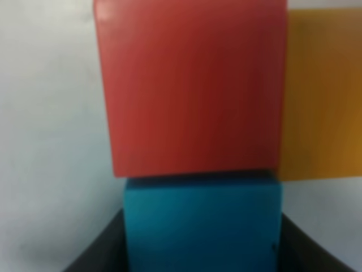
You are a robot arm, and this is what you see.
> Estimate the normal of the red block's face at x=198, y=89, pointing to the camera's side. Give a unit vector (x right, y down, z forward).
[0.06, 0.32, -0.95]
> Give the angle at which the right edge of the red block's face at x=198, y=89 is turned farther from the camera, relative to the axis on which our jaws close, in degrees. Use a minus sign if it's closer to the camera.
3
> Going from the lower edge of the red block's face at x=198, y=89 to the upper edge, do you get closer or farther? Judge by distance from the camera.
closer
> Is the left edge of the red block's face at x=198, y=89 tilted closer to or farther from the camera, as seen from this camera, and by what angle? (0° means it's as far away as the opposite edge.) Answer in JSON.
{"direction": "closer", "degrees": 6}
